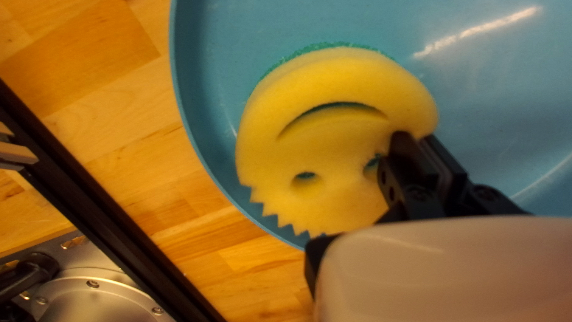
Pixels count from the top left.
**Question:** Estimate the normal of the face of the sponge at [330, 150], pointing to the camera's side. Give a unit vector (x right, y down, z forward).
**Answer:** (-0.01, 0.61, -0.80)

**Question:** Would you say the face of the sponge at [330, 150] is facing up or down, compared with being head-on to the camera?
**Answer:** Down

